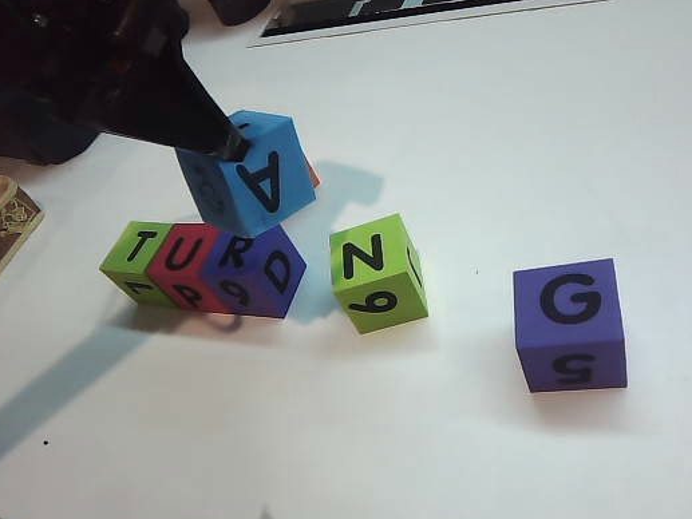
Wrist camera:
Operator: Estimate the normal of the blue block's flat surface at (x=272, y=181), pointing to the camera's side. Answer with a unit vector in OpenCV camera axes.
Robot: [0.70, 0.23, -0.67]
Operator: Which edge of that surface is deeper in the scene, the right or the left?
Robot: right
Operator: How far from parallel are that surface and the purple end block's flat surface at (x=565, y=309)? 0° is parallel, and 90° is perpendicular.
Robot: 86 deg
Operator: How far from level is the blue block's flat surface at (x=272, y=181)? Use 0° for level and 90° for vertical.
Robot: 86 deg
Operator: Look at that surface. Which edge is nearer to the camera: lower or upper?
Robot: upper
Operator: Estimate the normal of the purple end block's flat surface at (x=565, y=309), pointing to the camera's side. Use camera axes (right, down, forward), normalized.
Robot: [-0.37, -0.61, -0.70]
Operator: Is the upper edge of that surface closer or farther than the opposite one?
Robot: farther
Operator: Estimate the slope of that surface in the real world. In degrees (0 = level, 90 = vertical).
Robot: 0 deg
